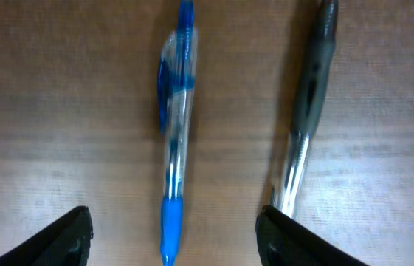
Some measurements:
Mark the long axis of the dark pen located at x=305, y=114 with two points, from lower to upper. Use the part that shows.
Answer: x=282, y=214 and x=331, y=0
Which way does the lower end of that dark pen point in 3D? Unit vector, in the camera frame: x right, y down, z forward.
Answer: [-0.03, 0.90, 0.44]
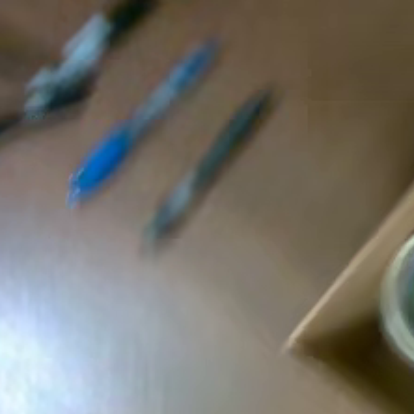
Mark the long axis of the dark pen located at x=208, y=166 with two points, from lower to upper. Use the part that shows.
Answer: x=145, y=244 and x=269, y=90
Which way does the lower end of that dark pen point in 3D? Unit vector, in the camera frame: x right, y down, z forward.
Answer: [-0.58, 0.81, 0.10]
